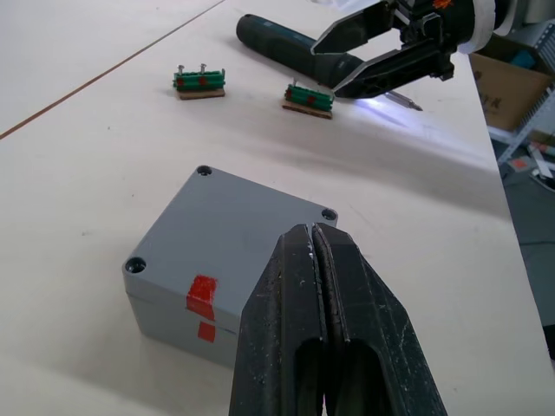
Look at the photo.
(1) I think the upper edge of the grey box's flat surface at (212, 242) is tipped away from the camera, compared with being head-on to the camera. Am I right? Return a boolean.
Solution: true
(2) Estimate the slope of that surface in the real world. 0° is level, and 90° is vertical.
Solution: 1 degree
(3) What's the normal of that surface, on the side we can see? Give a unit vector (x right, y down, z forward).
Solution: (0.20, -0.67, -0.71)
